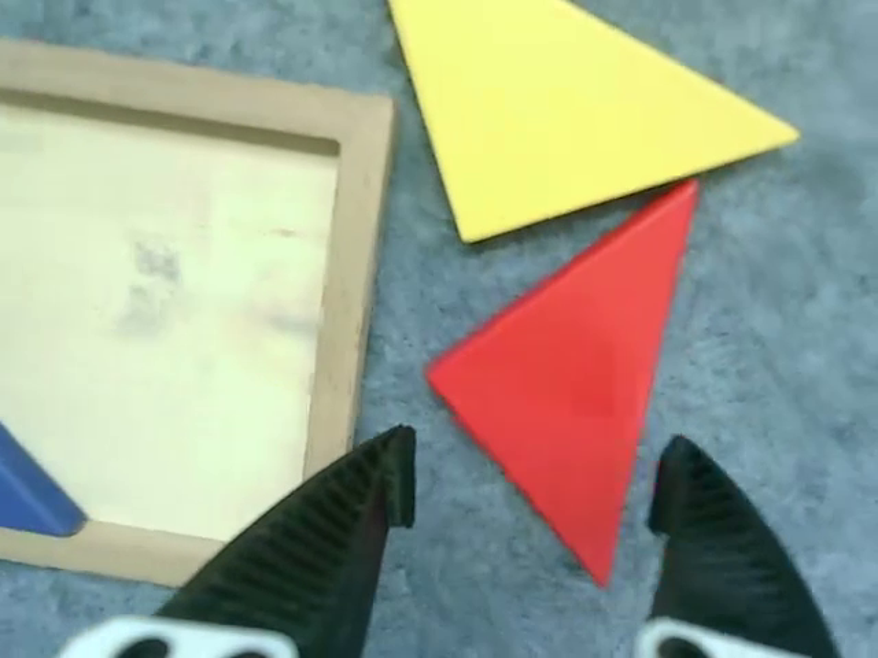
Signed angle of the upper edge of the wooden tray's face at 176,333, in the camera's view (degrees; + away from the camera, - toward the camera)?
-18

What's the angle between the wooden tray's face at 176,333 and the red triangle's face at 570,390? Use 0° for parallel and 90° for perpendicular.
1°

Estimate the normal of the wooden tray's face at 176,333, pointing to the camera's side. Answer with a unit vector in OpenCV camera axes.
x=-0.06, y=0.27, z=-0.96

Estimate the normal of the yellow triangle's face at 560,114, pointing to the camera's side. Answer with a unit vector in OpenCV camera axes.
x=-0.06, y=0.25, z=-0.97

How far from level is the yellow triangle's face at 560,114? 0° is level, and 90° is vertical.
2°

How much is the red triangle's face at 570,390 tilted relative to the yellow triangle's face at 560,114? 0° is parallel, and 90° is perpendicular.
2°

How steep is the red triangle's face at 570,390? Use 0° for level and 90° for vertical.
1°

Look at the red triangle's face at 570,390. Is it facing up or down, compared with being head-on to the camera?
down

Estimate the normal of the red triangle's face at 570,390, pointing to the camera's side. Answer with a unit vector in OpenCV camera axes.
x=-0.06, y=0.28, z=-0.96

